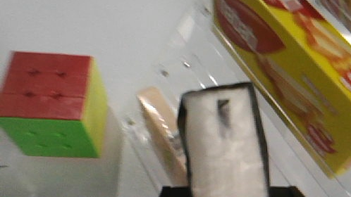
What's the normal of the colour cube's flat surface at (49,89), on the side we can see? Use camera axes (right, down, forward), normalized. (0.07, -0.54, -0.84)
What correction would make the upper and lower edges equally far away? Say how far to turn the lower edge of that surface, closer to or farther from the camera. Turn it 35° farther from the camera.
